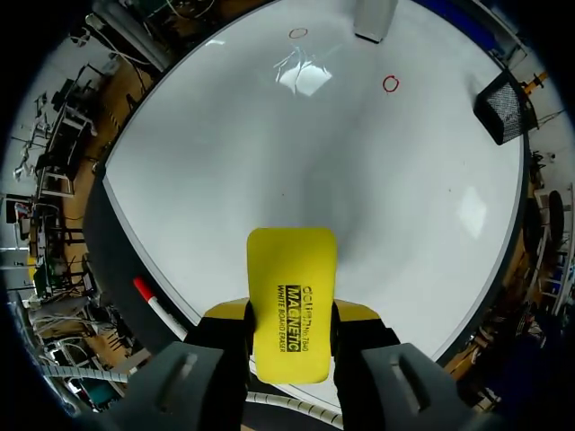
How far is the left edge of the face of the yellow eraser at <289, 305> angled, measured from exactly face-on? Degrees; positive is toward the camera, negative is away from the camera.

-1

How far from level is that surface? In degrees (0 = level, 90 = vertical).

8°.

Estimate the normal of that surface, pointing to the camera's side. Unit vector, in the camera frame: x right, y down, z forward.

x=-0.02, y=-0.14, z=-0.99

